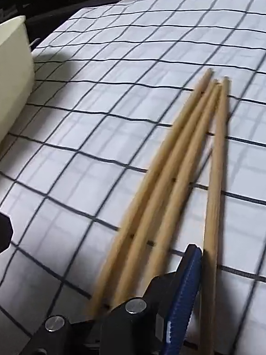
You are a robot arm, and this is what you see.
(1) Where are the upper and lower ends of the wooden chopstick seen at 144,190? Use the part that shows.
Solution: 212,69 and 92,317
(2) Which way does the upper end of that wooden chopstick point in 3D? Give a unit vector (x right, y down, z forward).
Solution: [0.43, -0.80, 0.42]
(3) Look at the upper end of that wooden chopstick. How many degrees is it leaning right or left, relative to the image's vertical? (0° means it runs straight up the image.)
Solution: Right by 26 deg.
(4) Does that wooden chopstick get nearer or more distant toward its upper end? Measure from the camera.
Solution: More distant.
